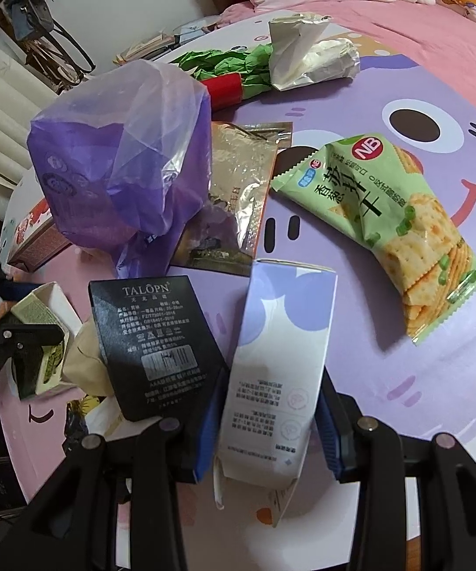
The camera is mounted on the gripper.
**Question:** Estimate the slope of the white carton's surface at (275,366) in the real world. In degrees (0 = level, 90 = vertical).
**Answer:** 5 degrees

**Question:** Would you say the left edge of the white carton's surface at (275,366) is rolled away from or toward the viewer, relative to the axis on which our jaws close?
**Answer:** Away

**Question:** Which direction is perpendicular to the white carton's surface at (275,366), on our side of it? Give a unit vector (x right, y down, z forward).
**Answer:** [-0.26, -0.27, -0.93]

